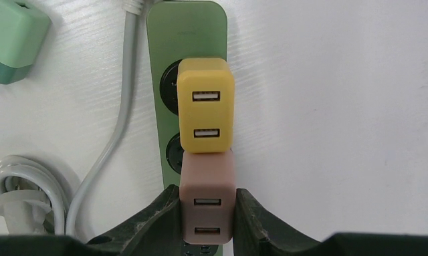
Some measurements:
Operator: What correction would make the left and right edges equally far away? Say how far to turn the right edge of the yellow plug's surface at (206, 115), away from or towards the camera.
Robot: turn it 3° towards the camera
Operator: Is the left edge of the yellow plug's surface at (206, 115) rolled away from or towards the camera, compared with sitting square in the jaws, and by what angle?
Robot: 4° towards
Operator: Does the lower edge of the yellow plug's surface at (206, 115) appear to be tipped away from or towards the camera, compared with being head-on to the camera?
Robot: away
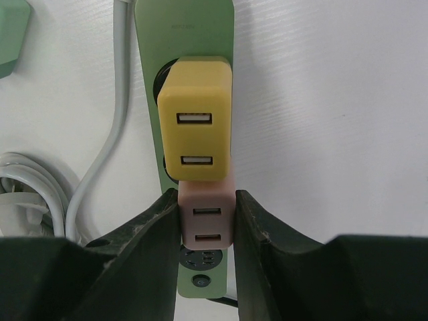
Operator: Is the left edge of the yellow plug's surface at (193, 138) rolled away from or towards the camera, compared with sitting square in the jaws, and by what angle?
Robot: 2° away
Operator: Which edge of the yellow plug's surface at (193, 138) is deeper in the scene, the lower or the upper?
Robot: lower
